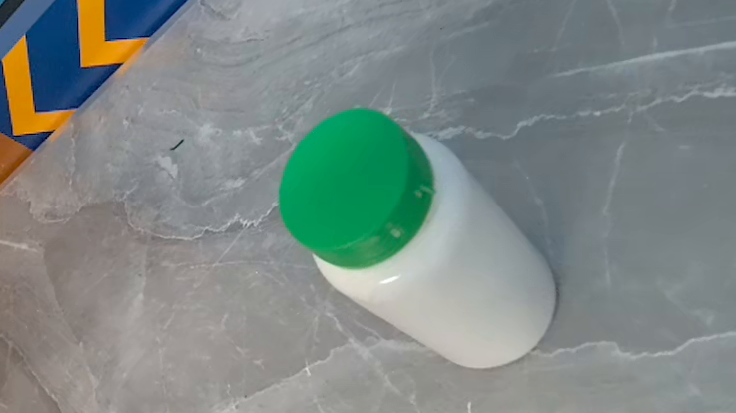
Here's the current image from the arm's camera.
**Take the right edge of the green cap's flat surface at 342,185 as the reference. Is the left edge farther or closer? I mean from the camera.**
farther

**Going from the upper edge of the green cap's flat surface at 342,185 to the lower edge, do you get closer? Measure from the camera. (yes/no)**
yes

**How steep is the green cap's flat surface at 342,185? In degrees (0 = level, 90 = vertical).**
2°

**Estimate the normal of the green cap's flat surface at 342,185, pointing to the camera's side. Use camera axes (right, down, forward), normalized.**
x=-0.47, y=-0.33, z=-0.81

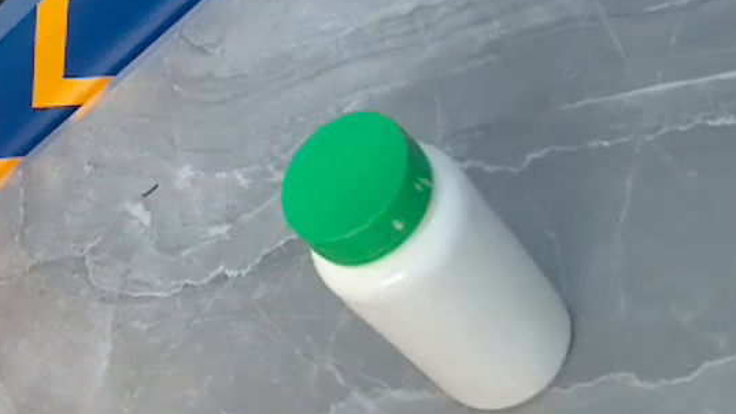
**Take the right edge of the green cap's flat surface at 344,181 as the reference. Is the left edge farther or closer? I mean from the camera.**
farther

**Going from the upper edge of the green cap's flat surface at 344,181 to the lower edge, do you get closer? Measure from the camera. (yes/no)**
yes

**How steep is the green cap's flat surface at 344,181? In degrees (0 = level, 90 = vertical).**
2°

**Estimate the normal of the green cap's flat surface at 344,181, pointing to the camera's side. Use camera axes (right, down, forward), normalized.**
x=-0.49, y=-0.43, z=-0.76

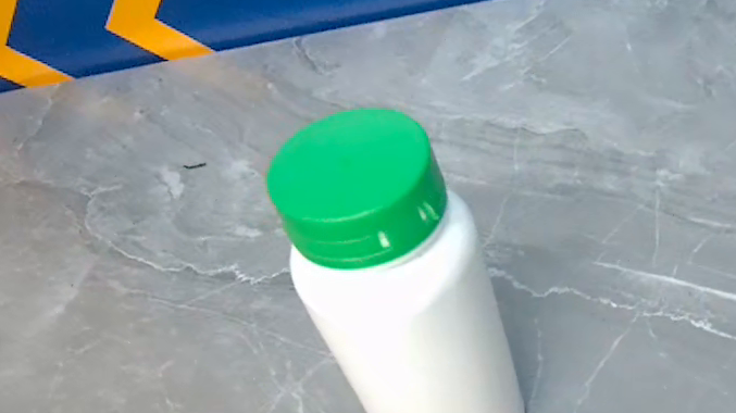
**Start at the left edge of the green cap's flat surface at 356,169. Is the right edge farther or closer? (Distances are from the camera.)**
closer

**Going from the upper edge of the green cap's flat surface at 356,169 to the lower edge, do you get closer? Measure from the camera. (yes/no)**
yes

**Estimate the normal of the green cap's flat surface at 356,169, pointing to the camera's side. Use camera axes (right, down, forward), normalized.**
x=-0.32, y=-0.71, z=-0.63

